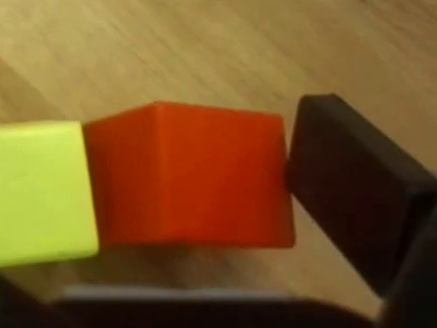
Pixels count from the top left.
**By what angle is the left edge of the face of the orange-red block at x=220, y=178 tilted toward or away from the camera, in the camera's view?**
29 deg toward

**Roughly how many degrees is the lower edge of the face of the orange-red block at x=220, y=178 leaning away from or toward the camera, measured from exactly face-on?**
5 deg toward

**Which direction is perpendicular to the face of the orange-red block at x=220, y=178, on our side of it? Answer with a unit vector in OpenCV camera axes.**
[0.48, -0.09, -0.87]

